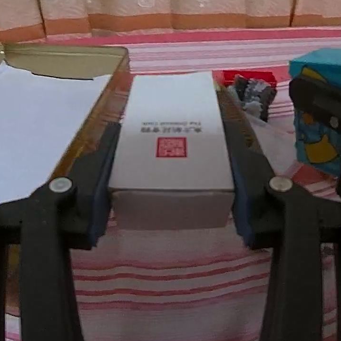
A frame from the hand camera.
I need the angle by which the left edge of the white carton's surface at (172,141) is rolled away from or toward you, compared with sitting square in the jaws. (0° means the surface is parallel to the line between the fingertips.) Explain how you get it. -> Normal (right, down, forward): x=-0.01, y=-0.66, z=-0.75
Line between the fingertips: x=1.00, y=0.00, z=0.01
Result: away from me by 1°
